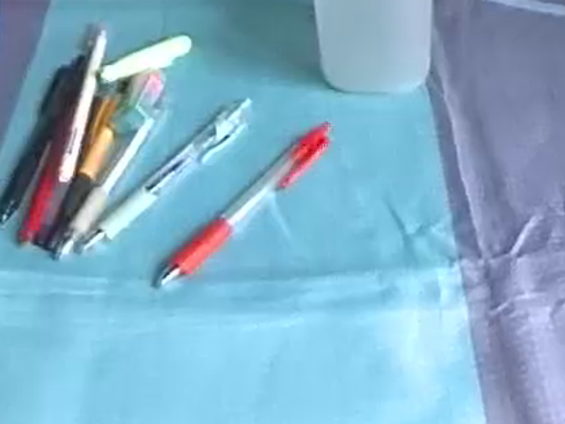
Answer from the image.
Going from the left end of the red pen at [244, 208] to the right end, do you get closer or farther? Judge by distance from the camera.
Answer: Farther
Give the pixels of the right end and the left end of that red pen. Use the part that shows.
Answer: [329, 127] and [156, 286]
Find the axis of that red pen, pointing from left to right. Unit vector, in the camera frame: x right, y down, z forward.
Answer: x=0.61, y=-0.64, z=0.46
